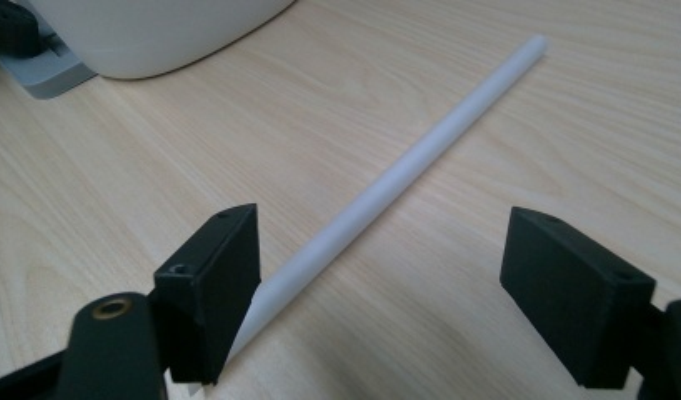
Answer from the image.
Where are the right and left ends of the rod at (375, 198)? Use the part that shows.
(545, 39) and (217, 346)
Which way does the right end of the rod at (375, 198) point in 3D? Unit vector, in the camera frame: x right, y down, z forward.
x=0.70, y=-0.62, z=0.36
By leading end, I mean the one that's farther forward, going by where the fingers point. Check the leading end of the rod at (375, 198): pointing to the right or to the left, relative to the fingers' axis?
Right
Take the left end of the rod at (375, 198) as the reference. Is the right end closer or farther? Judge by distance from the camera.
Farther
